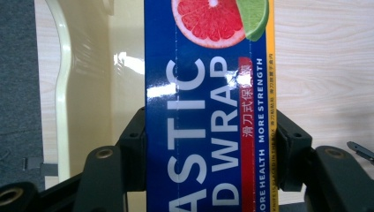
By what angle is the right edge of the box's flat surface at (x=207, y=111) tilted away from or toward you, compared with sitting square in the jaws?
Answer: away by 2 degrees
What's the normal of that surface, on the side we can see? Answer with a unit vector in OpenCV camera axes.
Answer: x=0.03, y=-0.02, z=-1.00
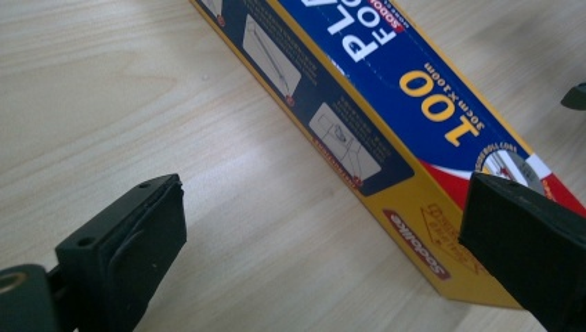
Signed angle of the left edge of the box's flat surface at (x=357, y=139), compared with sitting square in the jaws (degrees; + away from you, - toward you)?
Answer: 45
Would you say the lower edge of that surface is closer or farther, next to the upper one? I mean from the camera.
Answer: farther
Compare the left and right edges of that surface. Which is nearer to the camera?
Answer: right
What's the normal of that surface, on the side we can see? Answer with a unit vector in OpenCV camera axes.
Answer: x=-0.71, y=0.56, z=-0.44
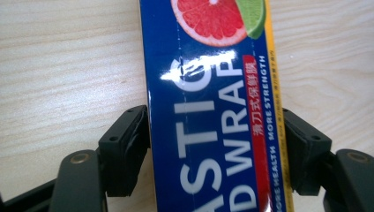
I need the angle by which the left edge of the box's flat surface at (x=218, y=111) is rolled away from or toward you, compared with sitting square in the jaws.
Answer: toward by 7 degrees
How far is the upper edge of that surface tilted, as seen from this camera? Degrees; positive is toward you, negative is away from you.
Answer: -4
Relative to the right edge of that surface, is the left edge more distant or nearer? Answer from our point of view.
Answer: nearer
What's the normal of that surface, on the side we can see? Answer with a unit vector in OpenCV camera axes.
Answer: x=0.12, y=-0.09, z=-0.99
